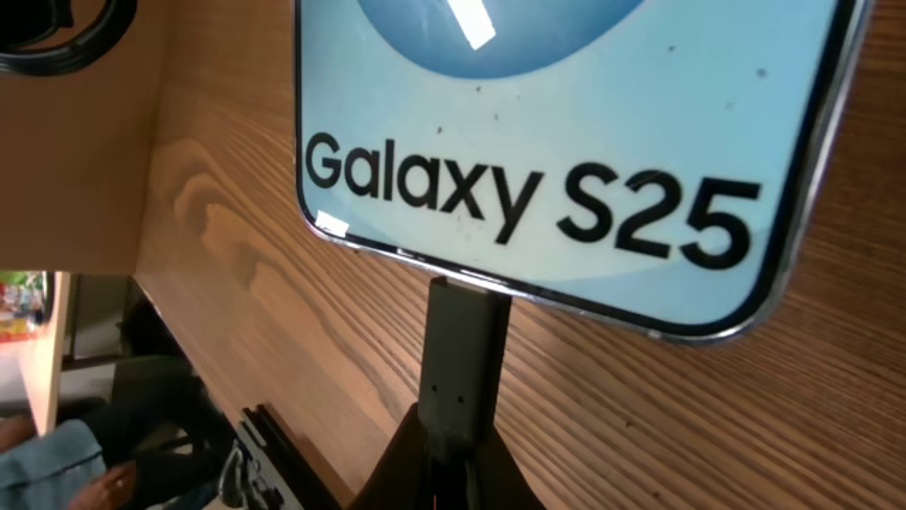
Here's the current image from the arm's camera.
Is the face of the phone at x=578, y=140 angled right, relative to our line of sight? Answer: No.
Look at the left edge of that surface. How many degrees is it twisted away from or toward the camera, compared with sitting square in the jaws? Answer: Away by 32 degrees.
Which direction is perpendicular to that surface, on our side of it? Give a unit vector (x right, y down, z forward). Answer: [-0.53, 0.17, -0.83]
